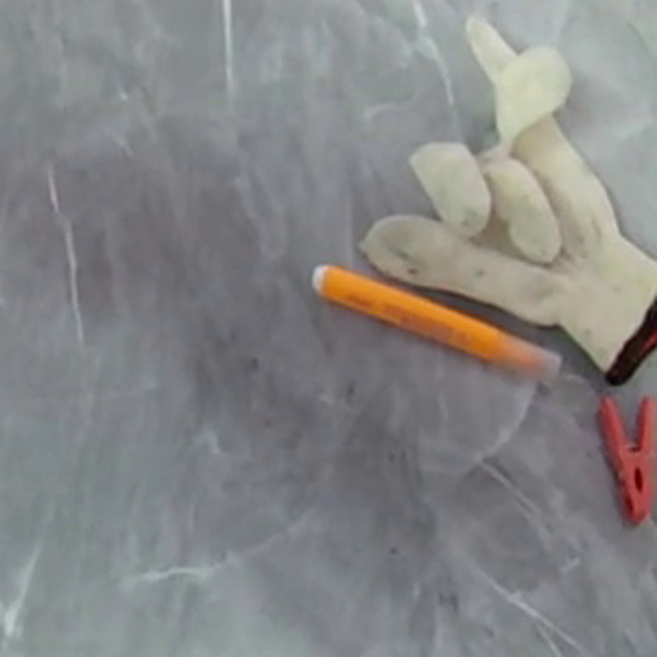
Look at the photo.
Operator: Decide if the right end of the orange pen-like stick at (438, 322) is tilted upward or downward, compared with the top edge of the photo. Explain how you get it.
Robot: Ends: right (558, 371); left (313, 278)
Result: downward
